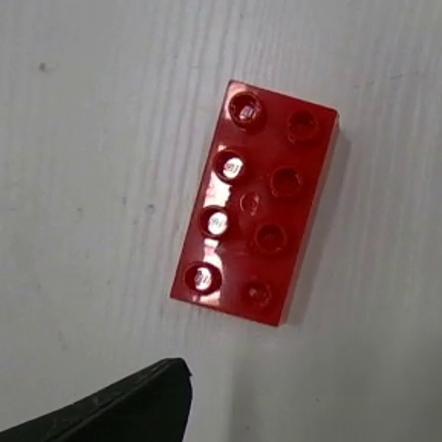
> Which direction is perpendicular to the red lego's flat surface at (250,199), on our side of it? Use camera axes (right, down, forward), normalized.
[-0.27, -0.04, -0.96]
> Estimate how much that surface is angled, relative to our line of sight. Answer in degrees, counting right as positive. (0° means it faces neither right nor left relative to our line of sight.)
-13
